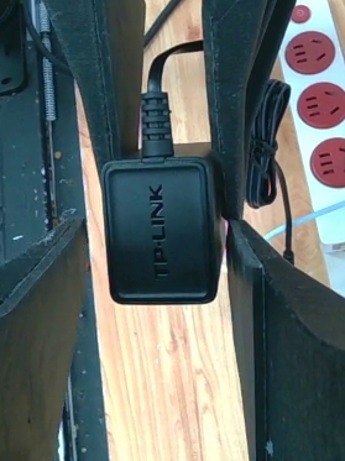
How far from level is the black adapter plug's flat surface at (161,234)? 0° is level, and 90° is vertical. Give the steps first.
Normal (right, down, forward): (-0.05, 0.18, -0.98)
Up: (-0.26, -0.20, -0.95)
Result: 25 degrees.
